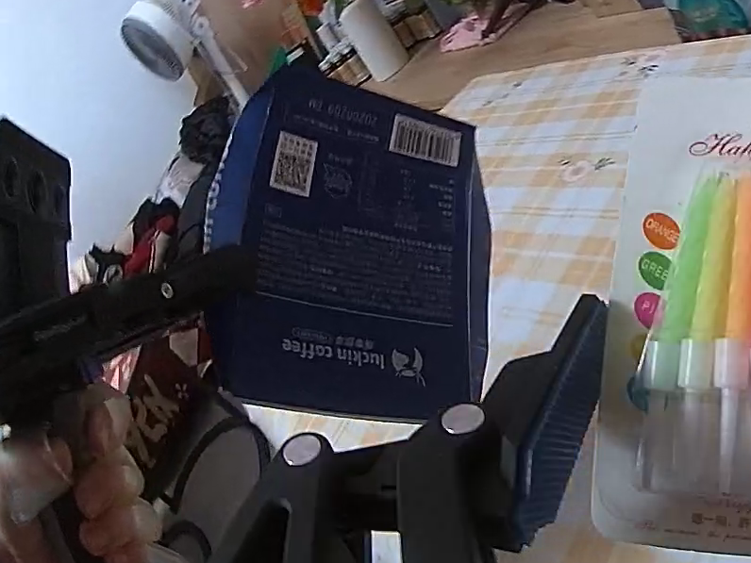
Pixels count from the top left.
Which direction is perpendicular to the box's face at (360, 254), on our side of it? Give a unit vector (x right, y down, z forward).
[0.26, -0.22, -0.94]

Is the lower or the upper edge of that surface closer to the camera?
The lower edge.

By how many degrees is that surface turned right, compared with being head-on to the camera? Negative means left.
14

